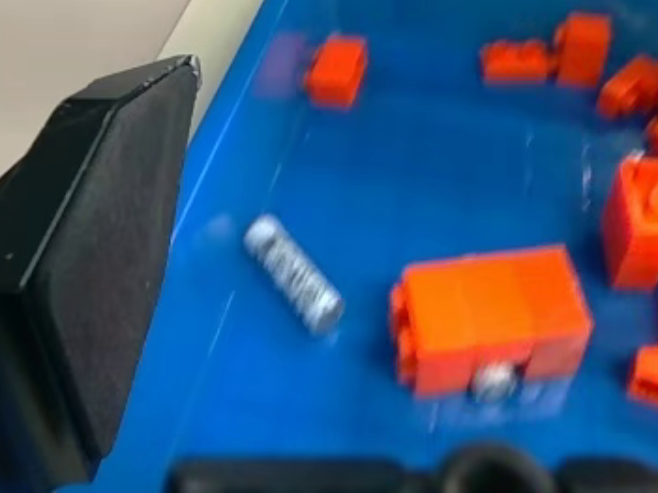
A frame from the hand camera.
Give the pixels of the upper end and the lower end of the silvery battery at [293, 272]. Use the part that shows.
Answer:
[252, 222] and [336, 323]
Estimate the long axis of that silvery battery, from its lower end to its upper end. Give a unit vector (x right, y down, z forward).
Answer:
[-0.60, -0.66, 0.44]
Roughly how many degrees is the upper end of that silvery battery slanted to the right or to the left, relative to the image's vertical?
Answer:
Left by 40 degrees.
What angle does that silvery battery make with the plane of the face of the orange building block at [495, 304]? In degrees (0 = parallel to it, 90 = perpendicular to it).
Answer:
2 degrees.
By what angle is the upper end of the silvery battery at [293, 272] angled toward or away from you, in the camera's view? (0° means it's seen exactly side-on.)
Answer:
Away by 27 degrees.
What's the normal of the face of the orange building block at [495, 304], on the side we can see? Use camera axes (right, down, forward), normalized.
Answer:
[-0.06, -0.55, -0.84]
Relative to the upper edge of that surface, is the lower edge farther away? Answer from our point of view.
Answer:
No.
